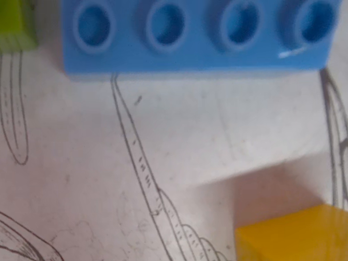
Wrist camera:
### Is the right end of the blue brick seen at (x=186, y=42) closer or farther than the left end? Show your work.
Ends: right (x=334, y=41); left (x=61, y=42)
Axis, left to right (right, down, forward): x=0.98, y=0.04, z=0.20
Result: farther

